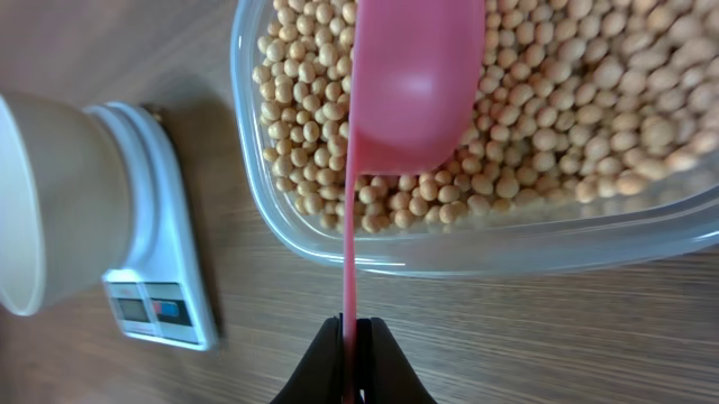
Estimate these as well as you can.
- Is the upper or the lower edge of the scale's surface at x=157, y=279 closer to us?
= The upper edge.
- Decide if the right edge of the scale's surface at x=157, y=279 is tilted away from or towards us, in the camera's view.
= Towards us.
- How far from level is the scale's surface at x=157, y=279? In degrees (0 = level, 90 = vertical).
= 7°.
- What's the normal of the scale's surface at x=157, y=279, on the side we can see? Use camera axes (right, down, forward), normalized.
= x=-0.52, y=0.24, z=-0.82
